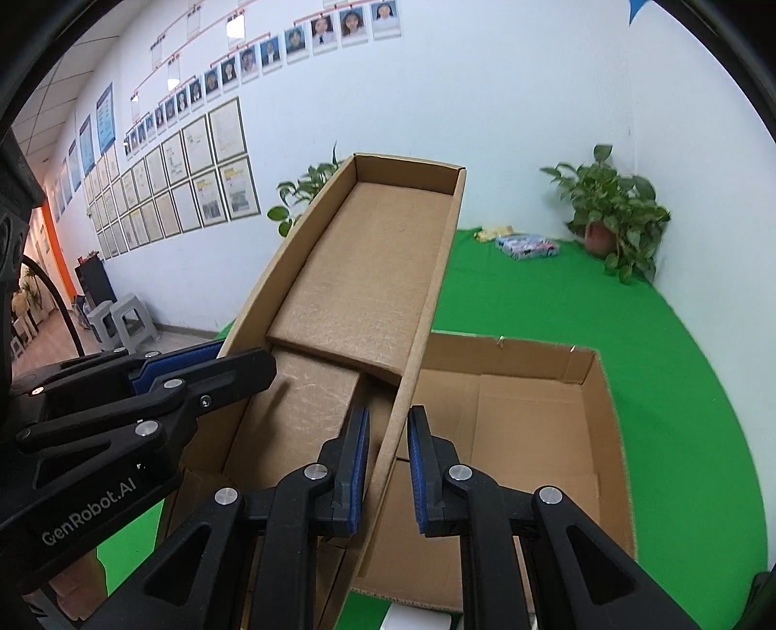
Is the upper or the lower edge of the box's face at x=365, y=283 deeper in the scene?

Upper.

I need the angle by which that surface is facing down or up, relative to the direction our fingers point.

Up by 42°.

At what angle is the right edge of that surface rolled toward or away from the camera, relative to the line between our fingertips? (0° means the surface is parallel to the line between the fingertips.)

Toward by 3°.

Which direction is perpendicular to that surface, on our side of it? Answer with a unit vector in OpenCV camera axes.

[-0.05, -0.53, -0.85]

